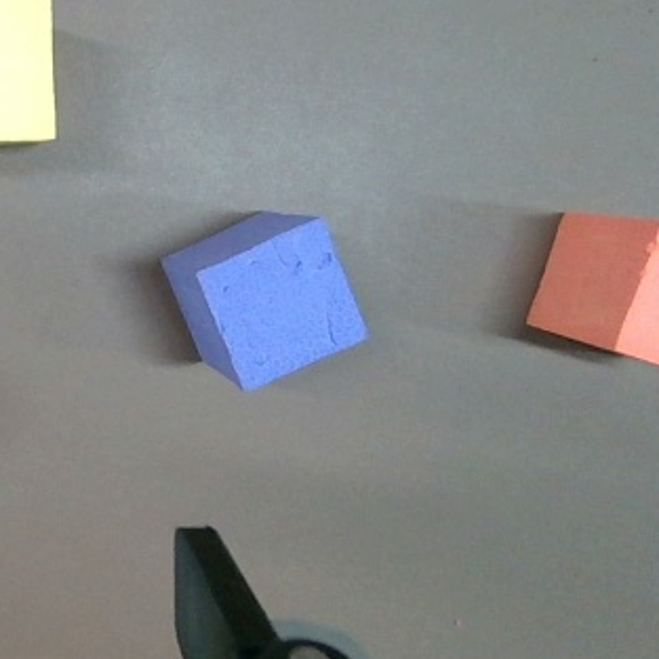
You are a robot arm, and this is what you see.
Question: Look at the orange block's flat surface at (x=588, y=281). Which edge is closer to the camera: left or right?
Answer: right

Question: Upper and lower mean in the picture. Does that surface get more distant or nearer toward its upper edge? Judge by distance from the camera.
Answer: more distant

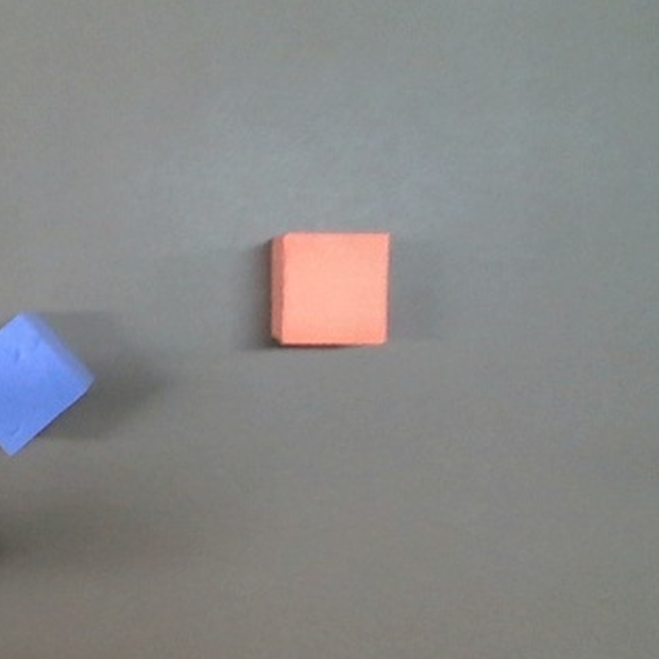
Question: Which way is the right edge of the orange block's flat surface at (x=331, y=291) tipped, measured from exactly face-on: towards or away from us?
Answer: away

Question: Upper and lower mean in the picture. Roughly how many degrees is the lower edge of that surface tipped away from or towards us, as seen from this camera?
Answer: 1° away

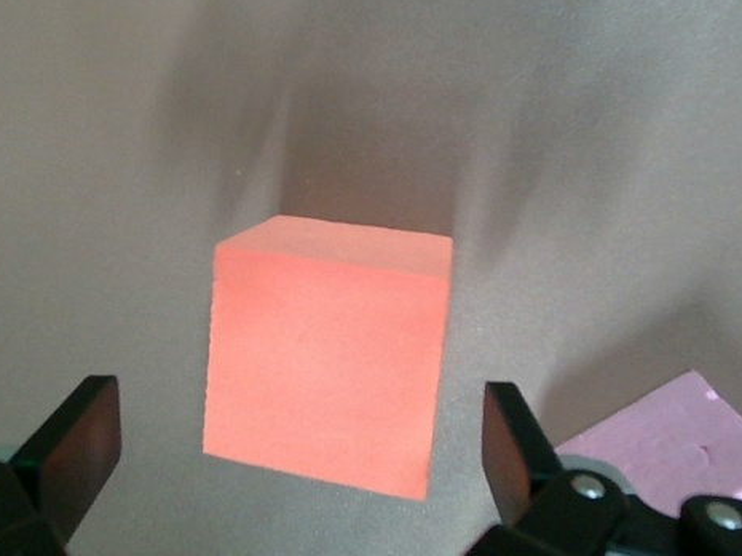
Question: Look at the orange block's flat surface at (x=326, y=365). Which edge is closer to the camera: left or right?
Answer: right

